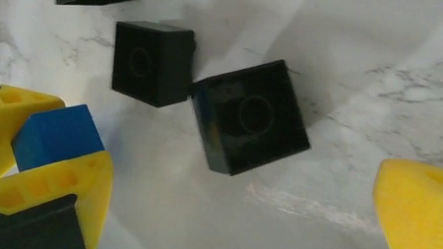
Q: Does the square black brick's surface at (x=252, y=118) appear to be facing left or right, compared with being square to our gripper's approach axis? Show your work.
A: Normal (right, down, forward): [0.37, 0.05, -0.93]
Fingers: [-0.07, -0.62, 0.78]
Result: Right.
